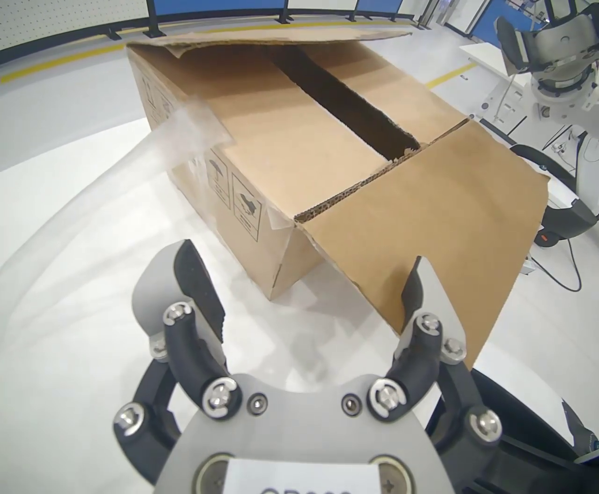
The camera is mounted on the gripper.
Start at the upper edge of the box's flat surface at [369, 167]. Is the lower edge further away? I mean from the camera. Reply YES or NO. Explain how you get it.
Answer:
Normal (right, down, forward): (0.21, -0.48, -0.85)
Result: NO
